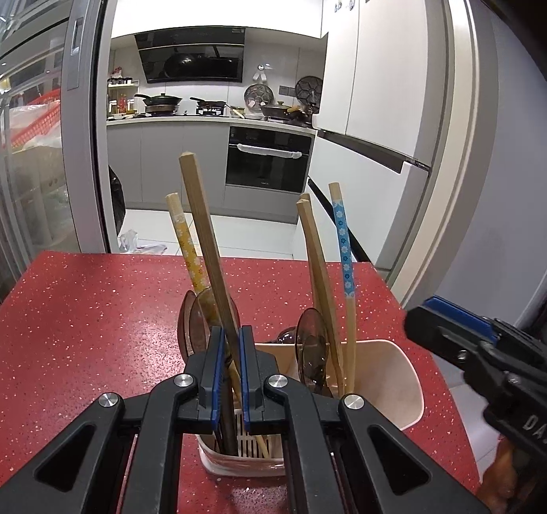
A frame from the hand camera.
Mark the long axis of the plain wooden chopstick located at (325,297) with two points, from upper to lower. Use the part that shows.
(300,199) and (341,396)

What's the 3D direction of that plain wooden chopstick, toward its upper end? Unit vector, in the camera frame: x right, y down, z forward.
x=-0.27, y=-0.96, z=-0.08

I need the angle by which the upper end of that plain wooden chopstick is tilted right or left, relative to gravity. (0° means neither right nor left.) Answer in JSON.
{"direction": "left", "degrees": 35}

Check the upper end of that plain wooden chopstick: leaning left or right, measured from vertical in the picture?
Left

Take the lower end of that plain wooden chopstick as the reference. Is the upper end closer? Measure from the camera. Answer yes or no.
Yes

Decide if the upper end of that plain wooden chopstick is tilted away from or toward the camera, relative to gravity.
Away

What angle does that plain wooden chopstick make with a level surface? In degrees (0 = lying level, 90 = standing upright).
53°

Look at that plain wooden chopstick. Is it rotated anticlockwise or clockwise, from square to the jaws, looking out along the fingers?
Anticlockwise

